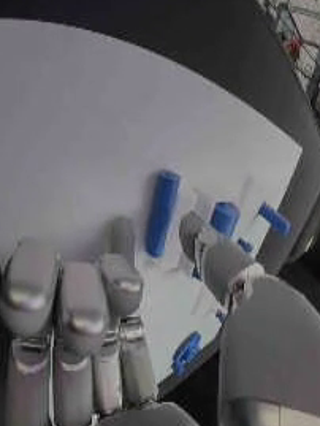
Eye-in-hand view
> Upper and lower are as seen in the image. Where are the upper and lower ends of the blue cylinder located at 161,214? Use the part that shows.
170,171 and 152,256
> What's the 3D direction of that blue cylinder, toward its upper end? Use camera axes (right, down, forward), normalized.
[0.24, -0.88, -0.42]
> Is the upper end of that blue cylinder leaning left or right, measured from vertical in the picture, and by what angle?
12° right
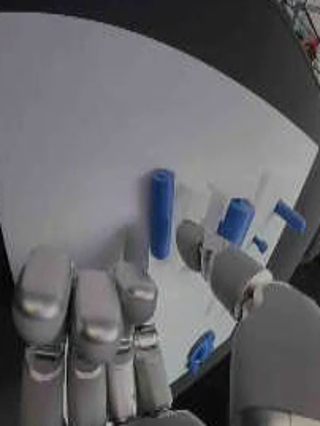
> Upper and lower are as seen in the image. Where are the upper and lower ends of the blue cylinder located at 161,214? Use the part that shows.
162,169 and 160,258
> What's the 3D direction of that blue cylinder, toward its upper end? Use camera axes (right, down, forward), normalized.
[0.02, -0.83, -0.55]
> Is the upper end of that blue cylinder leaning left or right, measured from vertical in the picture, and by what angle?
1° right
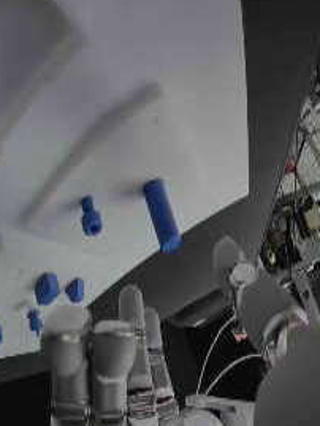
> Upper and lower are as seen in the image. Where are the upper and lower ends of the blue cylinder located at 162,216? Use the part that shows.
151,180 and 172,250
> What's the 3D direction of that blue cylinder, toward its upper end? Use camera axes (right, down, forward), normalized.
[-0.29, -0.81, 0.50]
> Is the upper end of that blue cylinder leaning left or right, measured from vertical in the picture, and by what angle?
16° left
